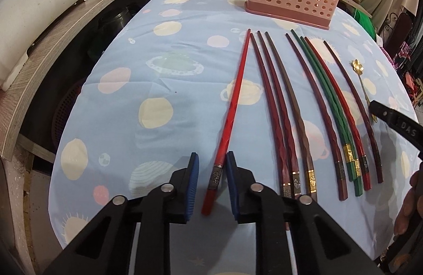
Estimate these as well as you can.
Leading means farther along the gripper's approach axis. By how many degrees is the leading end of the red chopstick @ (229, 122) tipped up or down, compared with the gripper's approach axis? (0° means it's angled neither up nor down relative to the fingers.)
Up by 45 degrees.

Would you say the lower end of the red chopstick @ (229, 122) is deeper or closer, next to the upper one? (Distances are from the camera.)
Closer.

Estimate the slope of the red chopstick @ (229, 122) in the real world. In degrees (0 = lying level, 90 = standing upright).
0 degrees.

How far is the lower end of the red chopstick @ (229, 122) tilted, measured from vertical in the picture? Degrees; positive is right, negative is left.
-13

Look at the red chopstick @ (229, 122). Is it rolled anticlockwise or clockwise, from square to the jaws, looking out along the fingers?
Clockwise.

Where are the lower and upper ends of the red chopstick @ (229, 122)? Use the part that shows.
(204, 215) and (249, 29)

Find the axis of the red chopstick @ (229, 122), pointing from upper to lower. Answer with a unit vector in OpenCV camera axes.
[-0.26, 0.90, -0.35]

